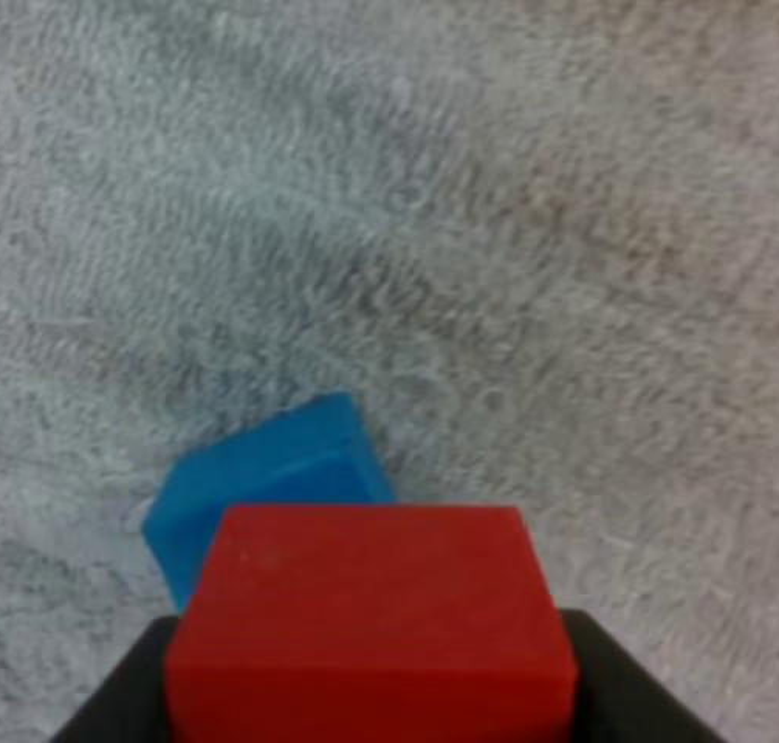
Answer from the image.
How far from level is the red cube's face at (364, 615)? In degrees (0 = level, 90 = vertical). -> 85°
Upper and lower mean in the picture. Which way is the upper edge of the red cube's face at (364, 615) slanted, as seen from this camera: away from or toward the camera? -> away from the camera
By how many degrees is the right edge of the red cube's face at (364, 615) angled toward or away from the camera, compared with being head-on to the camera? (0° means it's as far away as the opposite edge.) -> 2° away from the camera
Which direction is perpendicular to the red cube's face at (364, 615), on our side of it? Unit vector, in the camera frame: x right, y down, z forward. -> x=0.02, y=-0.94, z=-0.35
